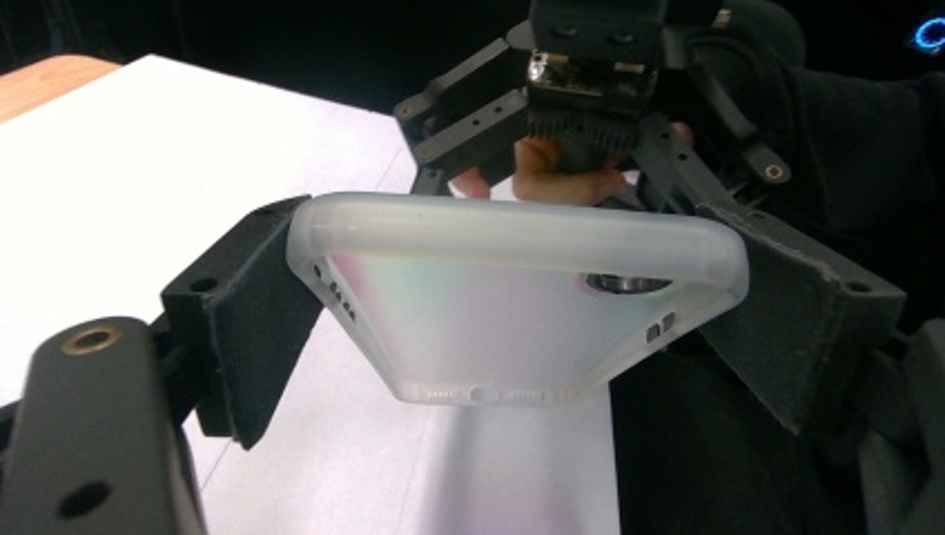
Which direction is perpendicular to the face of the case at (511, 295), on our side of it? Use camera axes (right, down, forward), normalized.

x=-0.03, y=0.84, z=-0.55

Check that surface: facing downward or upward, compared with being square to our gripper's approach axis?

Down.

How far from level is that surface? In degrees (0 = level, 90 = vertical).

75 degrees.

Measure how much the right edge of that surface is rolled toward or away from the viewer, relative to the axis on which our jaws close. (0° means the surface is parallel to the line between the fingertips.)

Toward by 2 degrees.

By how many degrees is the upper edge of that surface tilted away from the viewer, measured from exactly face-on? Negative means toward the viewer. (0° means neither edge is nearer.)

-60

